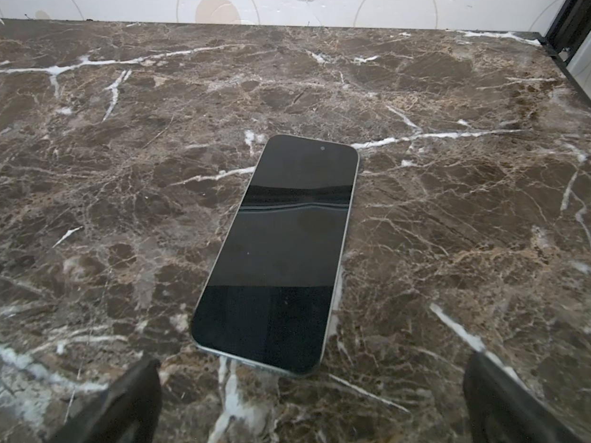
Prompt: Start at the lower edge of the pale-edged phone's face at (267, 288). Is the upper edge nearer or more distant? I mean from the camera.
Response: More distant.

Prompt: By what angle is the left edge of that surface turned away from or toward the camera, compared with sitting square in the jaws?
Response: 1° away from the camera.

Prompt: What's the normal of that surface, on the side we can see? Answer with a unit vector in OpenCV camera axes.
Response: x=-0.06, y=-0.53, z=-0.85

